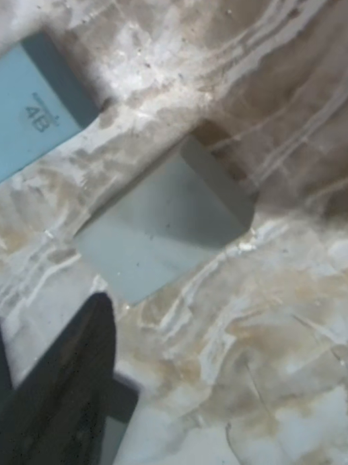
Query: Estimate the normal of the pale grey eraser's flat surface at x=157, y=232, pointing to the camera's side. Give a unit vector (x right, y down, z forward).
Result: (-0.35, 0.60, -0.72)
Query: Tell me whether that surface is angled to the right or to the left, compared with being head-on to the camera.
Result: Left
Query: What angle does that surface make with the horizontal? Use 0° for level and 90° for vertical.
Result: 1 degree
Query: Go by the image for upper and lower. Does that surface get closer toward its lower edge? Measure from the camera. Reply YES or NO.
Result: NO
